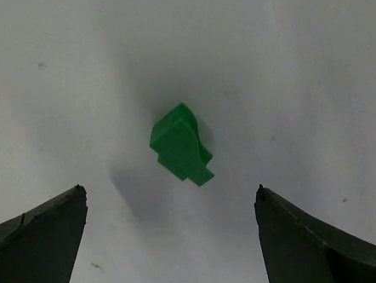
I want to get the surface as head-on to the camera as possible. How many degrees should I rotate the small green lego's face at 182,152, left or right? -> turn it 3° right
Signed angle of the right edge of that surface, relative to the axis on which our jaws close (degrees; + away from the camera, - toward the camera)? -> -2
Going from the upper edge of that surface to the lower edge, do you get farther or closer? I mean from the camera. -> farther
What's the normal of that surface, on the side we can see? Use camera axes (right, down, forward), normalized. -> (-0.02, 0.54, -0.84)
